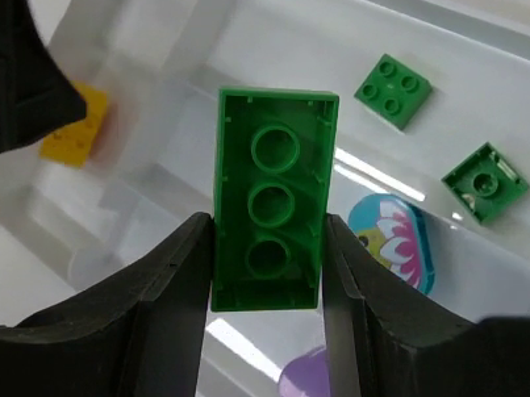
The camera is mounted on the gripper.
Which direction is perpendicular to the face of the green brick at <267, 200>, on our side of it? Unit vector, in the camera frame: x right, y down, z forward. (0.17, 0.26, -0.95)
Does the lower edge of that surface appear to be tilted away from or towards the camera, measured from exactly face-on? Away.
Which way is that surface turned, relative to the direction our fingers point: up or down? Up.
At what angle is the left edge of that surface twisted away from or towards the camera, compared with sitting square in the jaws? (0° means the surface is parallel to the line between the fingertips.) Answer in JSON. {"direction": "towards", "degrees": 13}
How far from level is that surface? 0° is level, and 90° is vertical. 40 degrees.
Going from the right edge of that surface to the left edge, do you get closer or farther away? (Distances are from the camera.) Closer.
